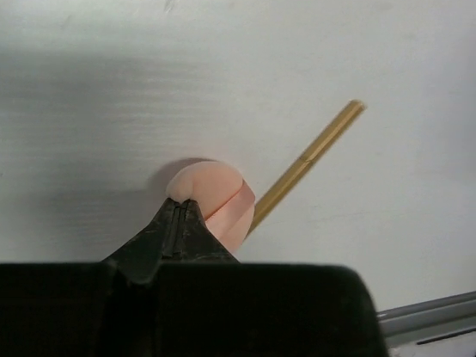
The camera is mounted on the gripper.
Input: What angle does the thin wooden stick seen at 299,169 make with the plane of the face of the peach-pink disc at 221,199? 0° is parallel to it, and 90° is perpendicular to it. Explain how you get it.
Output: Ends: upper 361,101; lower 242,231
Axis, lower to upper (right, down, forward): (0.66, -0.75, -0.06)
Other normal: (0.60, 0.08, -0.79)
Result: 23 deg.
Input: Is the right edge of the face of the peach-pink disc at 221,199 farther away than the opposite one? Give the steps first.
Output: Normal (right, down, forward): (0.60, 0.08, -0.79)
Result: Yes.
